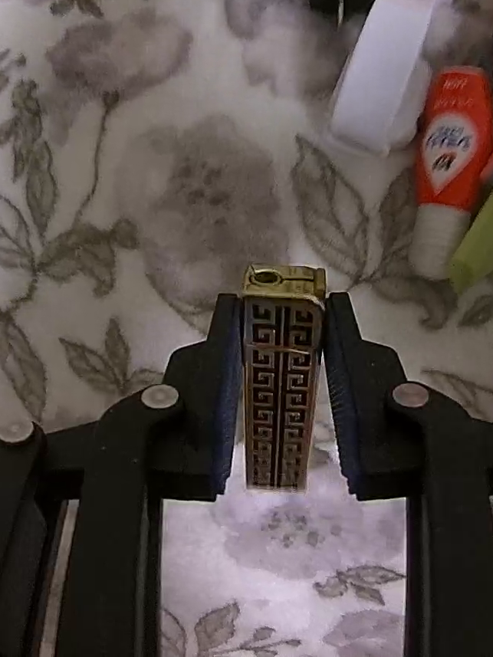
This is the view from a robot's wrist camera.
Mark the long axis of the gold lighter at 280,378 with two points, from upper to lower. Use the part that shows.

286,265 and 274,489

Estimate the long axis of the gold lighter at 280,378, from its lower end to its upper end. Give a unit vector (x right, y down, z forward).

(0.01, -0.85, -0.52)

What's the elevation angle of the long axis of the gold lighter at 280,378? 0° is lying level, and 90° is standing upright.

27°

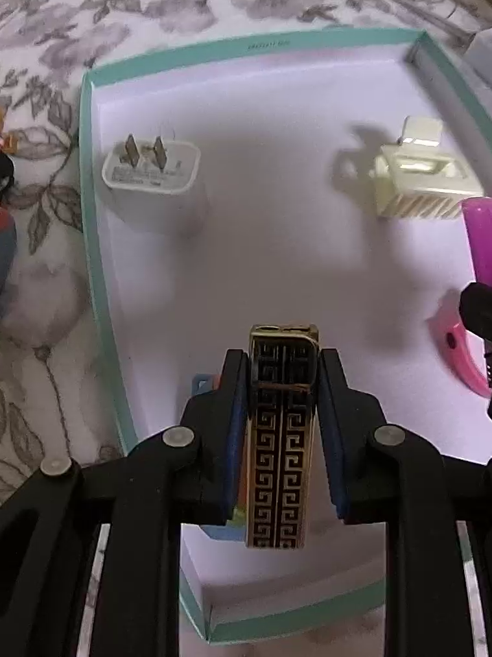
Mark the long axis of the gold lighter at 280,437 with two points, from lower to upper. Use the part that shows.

274,548 and 285,323

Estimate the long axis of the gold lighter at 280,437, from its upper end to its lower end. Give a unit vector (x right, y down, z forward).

(-0.05, 1.00, 0.03)

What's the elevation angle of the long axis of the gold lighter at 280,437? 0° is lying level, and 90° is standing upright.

13°

